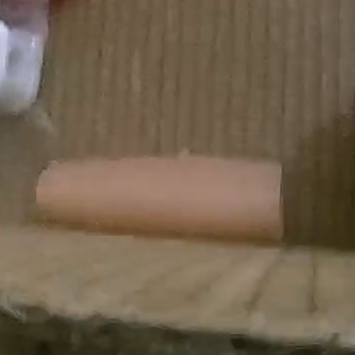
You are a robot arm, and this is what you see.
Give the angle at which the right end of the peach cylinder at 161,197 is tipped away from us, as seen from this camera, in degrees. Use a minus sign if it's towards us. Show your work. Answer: Ends: right 286,201; left 36,193
Axis, left to right (right, down, forward): [0.97, 0.02, -0.24]
Result: -16
